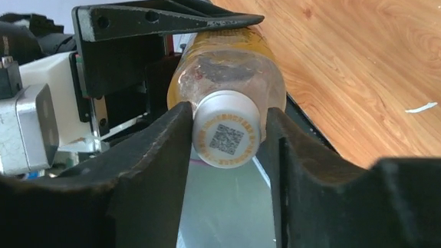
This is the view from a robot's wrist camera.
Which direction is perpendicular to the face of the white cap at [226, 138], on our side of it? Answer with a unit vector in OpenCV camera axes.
x=-0.07, y=0.46, z=-0.88
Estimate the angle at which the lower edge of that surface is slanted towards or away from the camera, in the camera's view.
Away from the camera by 30 degrees
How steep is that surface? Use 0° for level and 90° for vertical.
60 degrees
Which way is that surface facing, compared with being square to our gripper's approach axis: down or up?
Up
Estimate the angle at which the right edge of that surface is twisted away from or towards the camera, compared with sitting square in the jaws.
0 degrees
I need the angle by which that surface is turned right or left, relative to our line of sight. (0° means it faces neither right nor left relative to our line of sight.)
Left by 3 degrees
